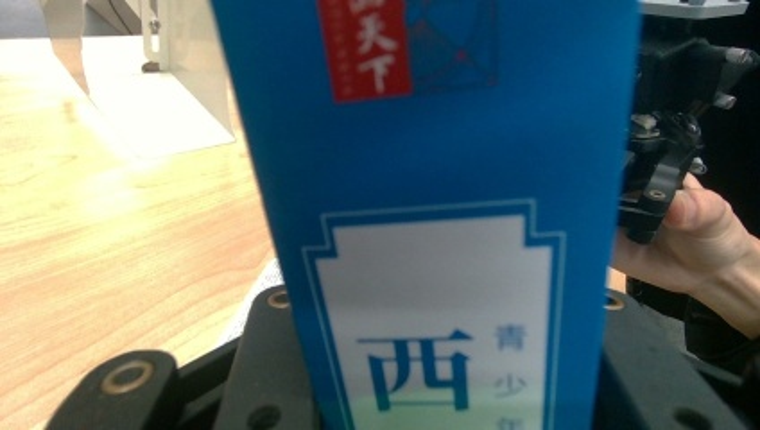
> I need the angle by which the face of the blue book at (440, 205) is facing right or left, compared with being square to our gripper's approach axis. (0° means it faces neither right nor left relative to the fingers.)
5 degrees left
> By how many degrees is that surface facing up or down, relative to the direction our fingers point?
6 degrees down
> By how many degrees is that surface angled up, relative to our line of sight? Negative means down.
-23
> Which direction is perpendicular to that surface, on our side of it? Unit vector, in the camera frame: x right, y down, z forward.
(-0.09, 0.42, -0.91)
